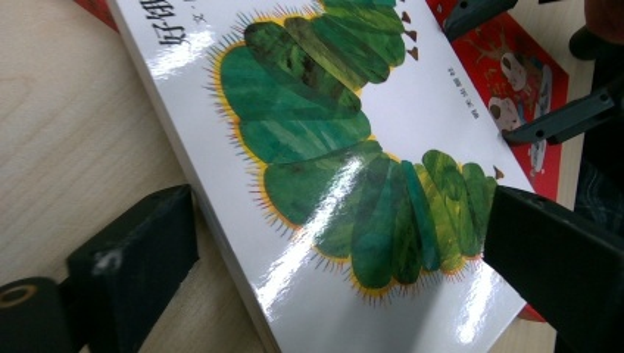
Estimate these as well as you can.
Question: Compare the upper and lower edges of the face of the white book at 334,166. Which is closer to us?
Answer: Lower.

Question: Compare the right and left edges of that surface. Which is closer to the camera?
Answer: Left.

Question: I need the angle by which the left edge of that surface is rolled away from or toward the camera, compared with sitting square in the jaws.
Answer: 25° toward.

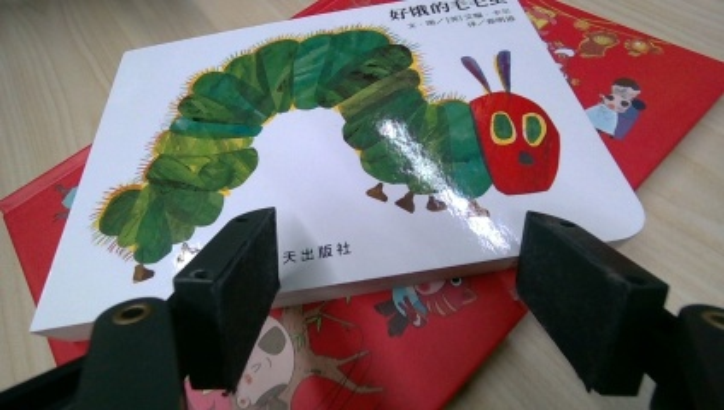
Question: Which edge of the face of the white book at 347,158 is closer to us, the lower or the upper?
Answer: Lower.

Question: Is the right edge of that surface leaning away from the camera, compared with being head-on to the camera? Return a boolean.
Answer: False

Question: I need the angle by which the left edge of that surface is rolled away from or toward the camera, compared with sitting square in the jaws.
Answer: 6° away.

